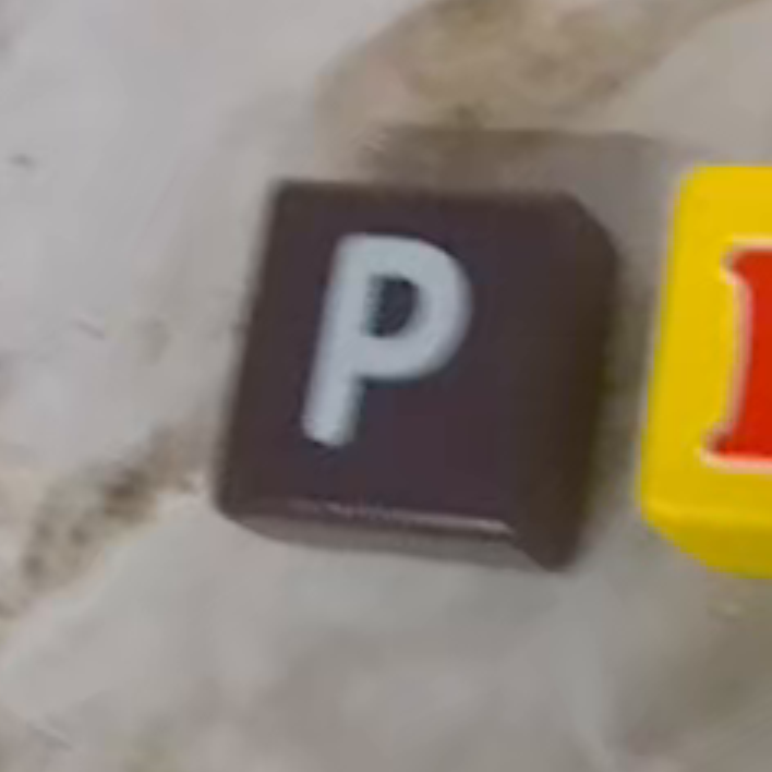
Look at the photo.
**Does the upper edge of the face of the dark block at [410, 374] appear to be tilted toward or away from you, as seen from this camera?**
away

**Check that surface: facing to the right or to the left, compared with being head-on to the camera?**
left

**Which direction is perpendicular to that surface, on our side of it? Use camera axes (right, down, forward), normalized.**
[-0.42, -0.27, -0.86]

